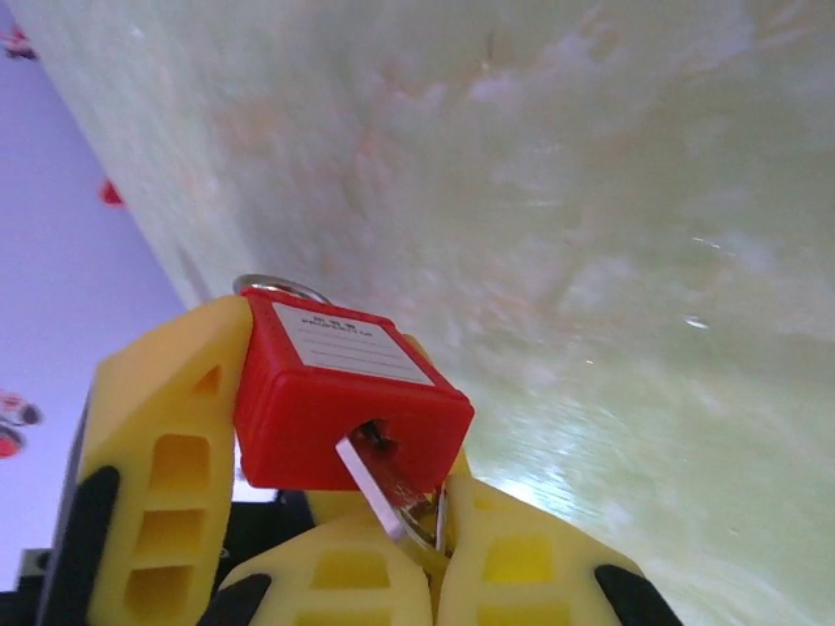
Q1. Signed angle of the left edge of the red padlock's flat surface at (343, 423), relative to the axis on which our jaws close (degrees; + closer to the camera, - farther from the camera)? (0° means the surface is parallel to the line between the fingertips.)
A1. 20

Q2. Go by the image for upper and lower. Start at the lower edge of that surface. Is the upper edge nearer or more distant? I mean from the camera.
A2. Nearer

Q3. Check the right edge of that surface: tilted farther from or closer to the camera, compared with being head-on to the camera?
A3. Farther

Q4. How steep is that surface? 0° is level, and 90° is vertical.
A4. 68°

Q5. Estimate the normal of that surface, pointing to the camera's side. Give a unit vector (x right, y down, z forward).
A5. (0.34, 0.38, -0.86)

